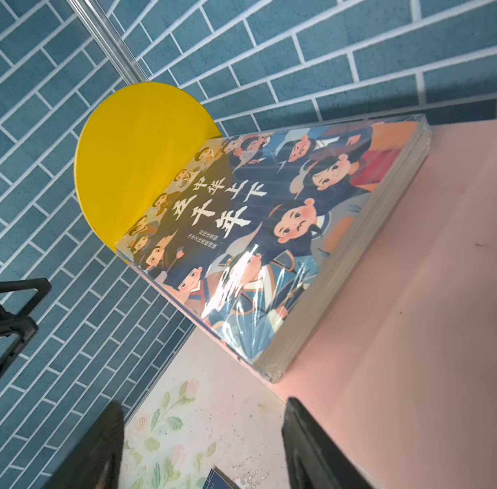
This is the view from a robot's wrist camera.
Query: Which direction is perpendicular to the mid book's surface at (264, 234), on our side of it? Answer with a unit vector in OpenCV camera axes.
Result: (-0.46, -0.62, -0.63)
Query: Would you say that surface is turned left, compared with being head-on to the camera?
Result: yes
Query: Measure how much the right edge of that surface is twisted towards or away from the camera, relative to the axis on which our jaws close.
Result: 35 deg towards
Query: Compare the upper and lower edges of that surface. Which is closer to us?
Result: lower
